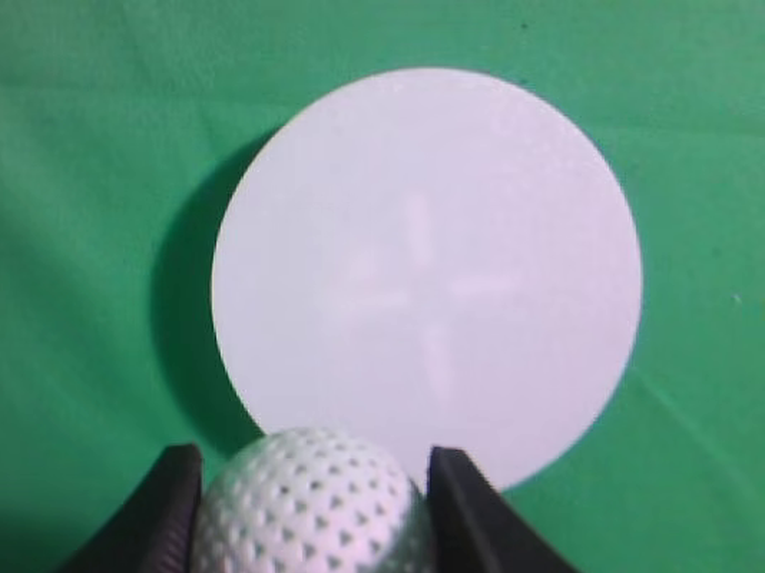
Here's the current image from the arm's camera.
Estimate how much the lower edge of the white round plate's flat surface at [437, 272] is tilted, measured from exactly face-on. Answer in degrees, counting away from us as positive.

2

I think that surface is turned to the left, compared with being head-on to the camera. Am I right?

no

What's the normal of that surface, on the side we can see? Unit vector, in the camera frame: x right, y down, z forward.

x=0.09, y=0.05, z=-0.99

